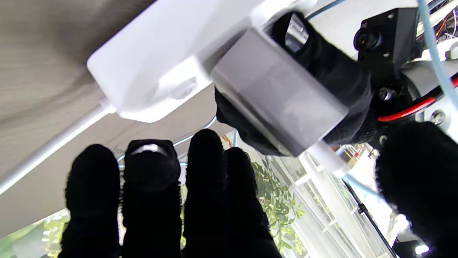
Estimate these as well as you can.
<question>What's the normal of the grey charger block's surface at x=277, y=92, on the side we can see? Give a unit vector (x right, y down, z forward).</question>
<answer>x=-0.01, y=0.01, z=-1.00</answer>
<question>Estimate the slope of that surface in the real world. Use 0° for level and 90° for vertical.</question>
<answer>84 deg</answer>
